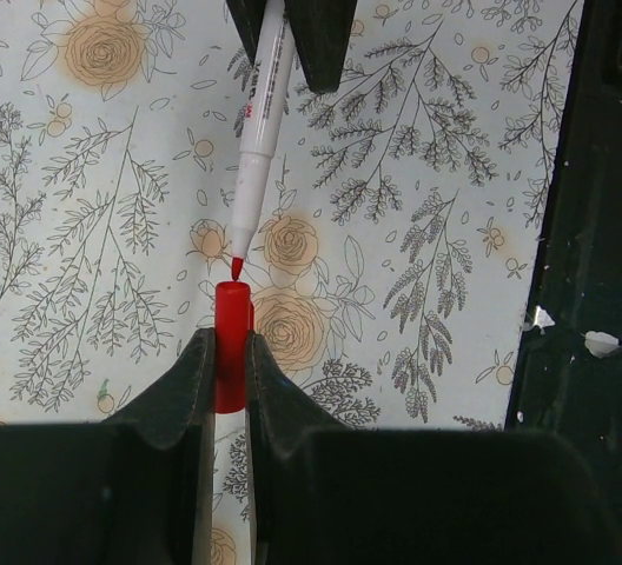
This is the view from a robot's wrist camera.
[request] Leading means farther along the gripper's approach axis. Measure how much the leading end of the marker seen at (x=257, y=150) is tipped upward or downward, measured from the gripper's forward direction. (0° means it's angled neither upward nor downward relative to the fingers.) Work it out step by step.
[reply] Ends: upper (x=283, y=0); lower (x=234, y=279)
Axis, lower to upper (right, down, forward): x=0.20, y=-0.97, z=-0.13
Fingers: x=-0.10, y=-0.76, z=0.64
Result: up by 50°
